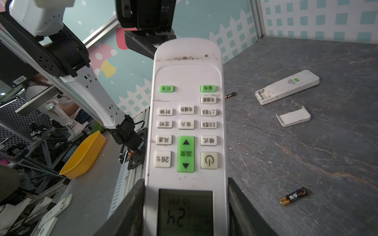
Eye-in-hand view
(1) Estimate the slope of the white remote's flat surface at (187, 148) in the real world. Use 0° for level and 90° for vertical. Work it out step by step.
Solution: Normal (right, down, forward): x=-0.04, y=-0.18, z=-0.98
Up: x=-0.48, y=-0.68, z=-0.56
Result: 46 degrees
